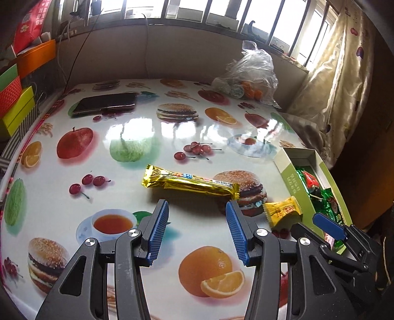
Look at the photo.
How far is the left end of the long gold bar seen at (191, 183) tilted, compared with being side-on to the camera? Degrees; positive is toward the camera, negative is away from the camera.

3

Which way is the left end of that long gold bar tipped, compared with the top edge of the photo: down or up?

Up

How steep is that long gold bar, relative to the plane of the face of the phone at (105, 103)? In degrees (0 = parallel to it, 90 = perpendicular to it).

1°

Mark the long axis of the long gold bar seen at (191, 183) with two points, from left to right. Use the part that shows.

(143, 173) and (240, 192)

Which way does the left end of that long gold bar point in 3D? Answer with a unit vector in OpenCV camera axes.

[-0.98, -0.20, -0.06]

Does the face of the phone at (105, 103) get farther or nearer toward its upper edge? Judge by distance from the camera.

Farther

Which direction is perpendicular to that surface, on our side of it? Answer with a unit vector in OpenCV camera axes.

[0.19, -0.62, -0.76]

